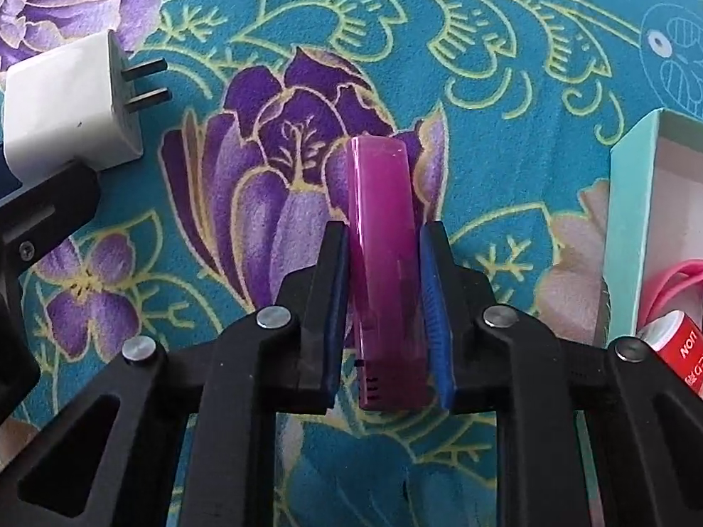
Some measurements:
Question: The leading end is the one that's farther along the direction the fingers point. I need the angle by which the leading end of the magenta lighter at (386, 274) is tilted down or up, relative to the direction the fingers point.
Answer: up by 45°

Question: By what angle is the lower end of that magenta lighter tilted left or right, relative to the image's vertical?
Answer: right by 3°

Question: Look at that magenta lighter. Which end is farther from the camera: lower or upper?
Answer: the upper end

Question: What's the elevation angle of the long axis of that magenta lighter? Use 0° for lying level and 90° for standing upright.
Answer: 5°

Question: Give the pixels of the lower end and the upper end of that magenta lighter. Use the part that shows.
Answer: (392, 412) and (380, 134)

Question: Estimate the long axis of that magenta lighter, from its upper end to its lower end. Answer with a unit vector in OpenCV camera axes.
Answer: x=0.02, y=0.98, z=-0.21

